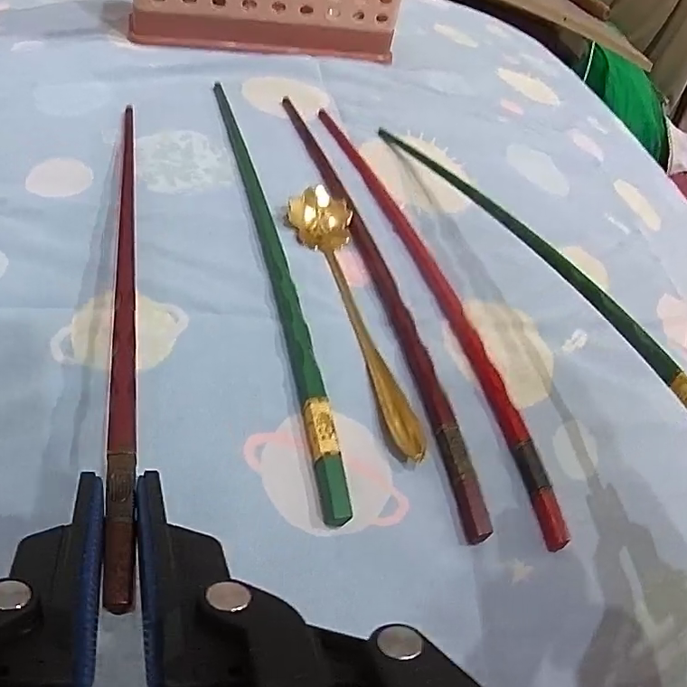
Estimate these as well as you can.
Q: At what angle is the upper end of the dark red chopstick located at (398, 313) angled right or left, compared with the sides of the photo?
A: left by 24 degrees
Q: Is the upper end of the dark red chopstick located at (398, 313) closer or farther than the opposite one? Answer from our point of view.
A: farther
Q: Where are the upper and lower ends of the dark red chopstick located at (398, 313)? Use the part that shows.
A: (284, 98) and (481, 542)
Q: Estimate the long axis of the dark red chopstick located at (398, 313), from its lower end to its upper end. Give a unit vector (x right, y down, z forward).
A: [-0.30, -0.81, 0.51]
